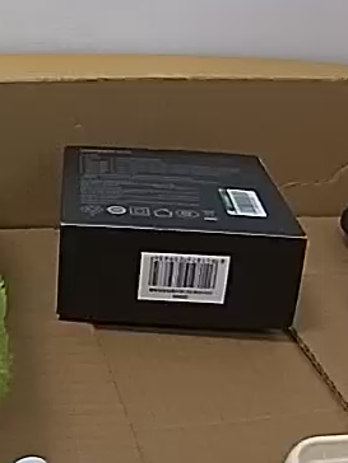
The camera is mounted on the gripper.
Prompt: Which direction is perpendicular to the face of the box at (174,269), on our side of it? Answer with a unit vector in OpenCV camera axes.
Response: [0.13, 0.38, -0.91]

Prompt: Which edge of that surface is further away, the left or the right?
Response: Right

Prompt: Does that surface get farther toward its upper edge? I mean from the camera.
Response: No

